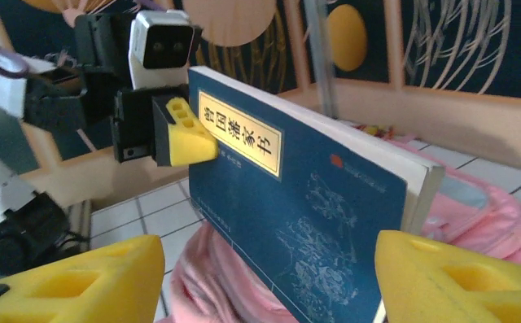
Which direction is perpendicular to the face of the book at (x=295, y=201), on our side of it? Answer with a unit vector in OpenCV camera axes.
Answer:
x=-0.76, y=0.25, z=-0.60
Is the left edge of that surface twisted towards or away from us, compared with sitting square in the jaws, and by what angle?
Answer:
away by 49°
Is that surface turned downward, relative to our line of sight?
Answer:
yes
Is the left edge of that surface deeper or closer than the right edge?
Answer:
deeper
